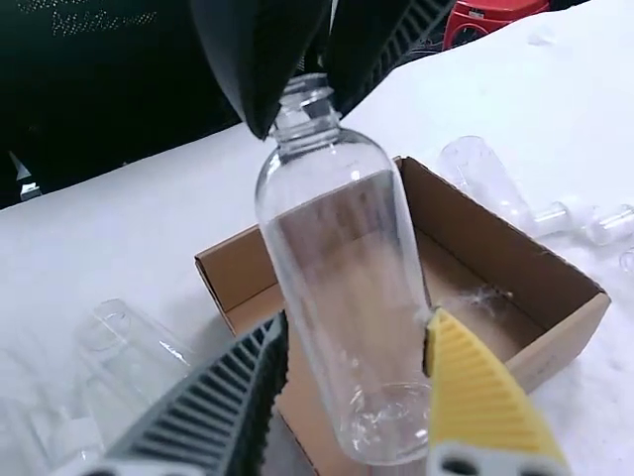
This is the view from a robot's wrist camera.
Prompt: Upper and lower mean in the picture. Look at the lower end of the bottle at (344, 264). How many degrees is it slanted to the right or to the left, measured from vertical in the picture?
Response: right by 16 degrees

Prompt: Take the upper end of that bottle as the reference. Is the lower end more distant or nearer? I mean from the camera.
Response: more distant

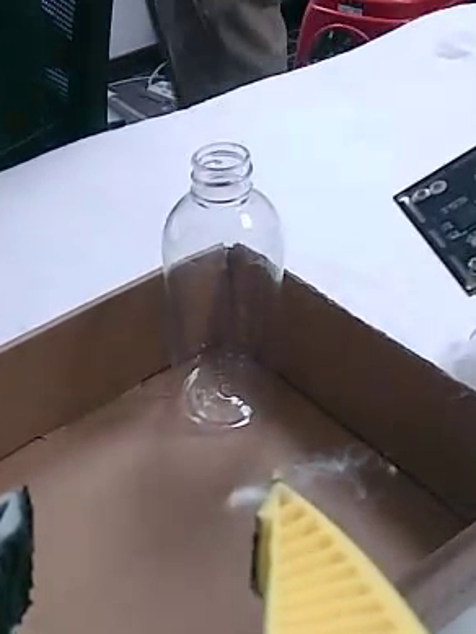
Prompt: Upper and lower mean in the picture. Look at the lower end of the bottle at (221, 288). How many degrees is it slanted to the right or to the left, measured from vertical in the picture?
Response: left by 3 degrees

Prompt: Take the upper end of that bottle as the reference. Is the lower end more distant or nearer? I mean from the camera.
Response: more distant

